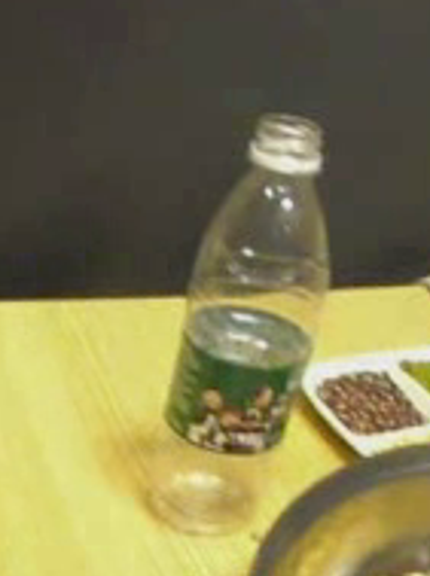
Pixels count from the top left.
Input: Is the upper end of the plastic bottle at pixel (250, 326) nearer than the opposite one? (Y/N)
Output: Y
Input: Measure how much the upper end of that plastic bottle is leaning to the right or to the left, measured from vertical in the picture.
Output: 15 degrees right
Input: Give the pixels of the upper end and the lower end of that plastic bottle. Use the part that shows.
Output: (297, 118) and (189, 531)
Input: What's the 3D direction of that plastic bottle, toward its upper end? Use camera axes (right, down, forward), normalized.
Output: x=0.19, y=-0.93, z=-0.33
